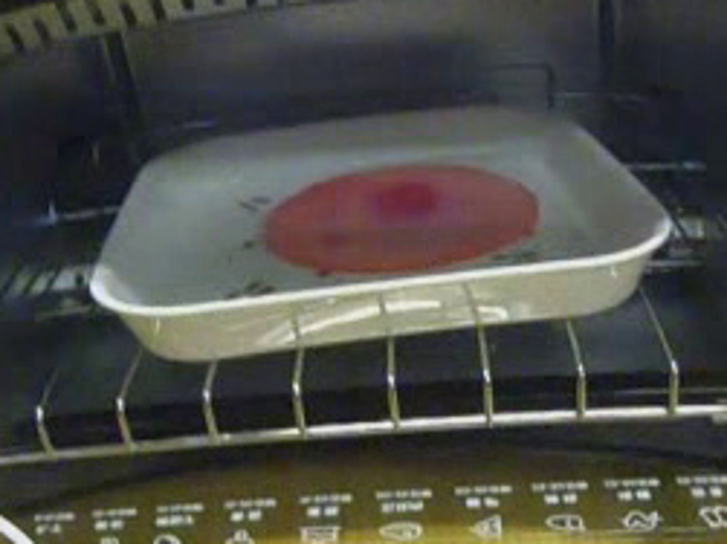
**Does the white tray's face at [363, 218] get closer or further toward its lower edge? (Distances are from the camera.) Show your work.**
Normal (right, down, forward): x=-0.07, y=-0.84, z=-0.54
Result: Closer

